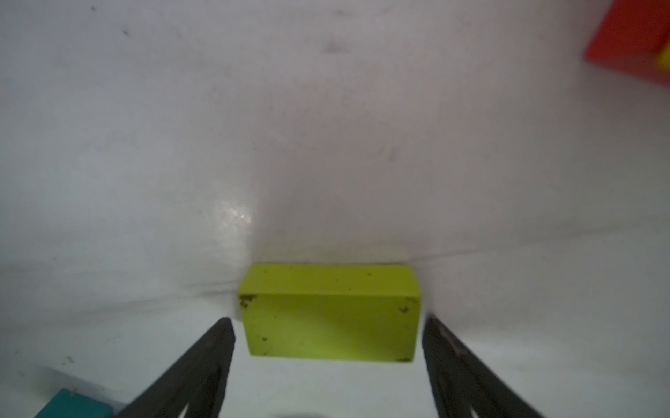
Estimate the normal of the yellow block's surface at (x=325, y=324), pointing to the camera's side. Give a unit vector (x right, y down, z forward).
x=-0.04, y=0.38, z=-0.92
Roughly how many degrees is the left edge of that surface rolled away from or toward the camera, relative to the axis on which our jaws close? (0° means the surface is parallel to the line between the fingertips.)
5 deg away from the camera
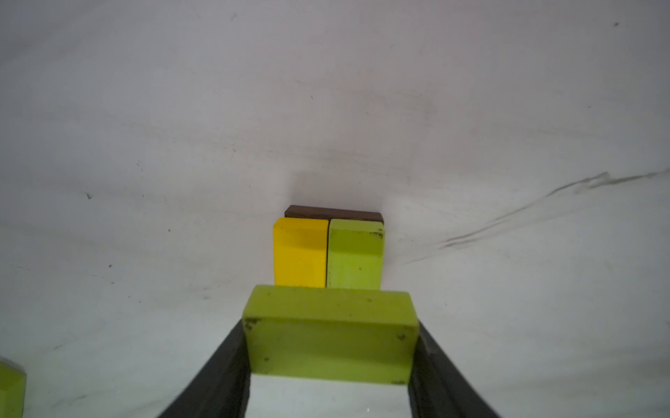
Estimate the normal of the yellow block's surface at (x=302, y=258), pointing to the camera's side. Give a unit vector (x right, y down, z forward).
x=-0.09, y=0.25, z=-0.96
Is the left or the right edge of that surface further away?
the left edge
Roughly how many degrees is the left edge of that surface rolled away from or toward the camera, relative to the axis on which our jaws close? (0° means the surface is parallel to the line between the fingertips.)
8 deg away from the camera
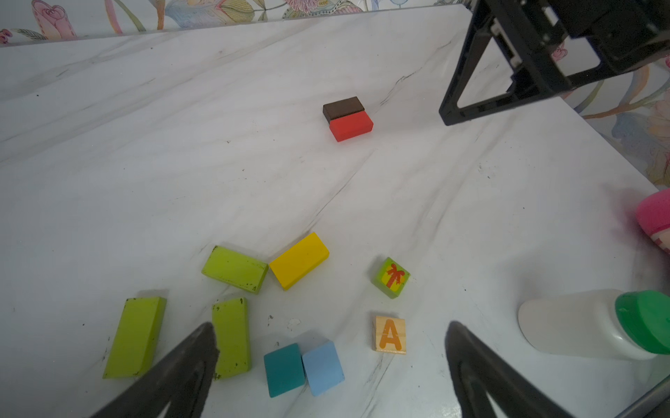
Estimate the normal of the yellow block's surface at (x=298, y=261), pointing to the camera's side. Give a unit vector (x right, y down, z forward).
x=0.10, y=-0.46, z=-0.88
